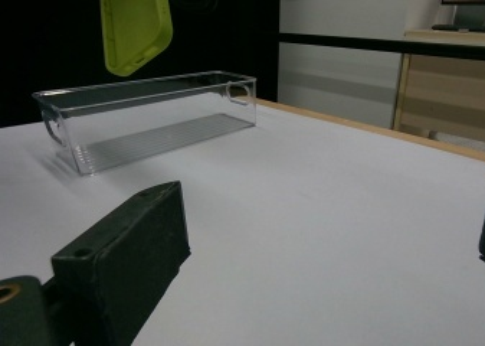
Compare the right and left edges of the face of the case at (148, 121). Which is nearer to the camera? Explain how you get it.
Normal (right, down, forward): (0.66, 0.38, -0.65)
Result: the left edge
